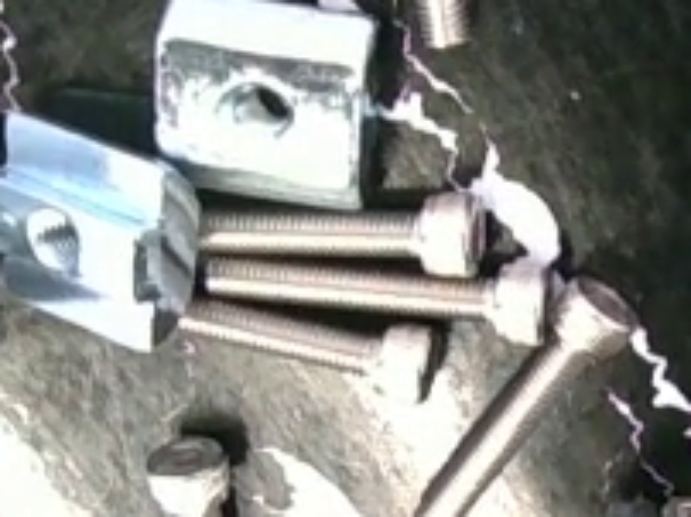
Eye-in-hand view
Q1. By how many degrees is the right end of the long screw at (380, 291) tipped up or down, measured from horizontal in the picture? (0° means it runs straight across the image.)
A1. down by 5 deg

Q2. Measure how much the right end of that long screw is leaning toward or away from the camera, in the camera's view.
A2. toward by 16 deg

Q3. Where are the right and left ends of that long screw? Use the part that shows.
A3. (551, 308) and (199, 274)

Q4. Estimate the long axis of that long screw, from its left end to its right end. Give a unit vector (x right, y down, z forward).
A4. (0.95, 0.08, -0.30)

